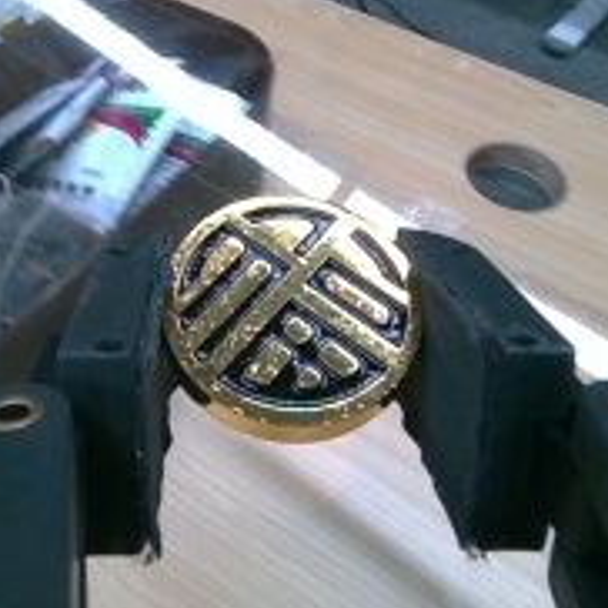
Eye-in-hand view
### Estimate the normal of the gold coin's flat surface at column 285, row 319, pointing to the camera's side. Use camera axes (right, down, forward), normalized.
[0.03, -0.42, -0.91]

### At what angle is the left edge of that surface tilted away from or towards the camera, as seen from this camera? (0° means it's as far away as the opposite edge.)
0 degrees.

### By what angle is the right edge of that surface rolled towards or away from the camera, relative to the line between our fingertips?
5 degrees towards.

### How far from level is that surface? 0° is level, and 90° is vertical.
12 degrees.

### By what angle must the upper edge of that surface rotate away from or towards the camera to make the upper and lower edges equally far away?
Turn it 24 degrees towards the camera.

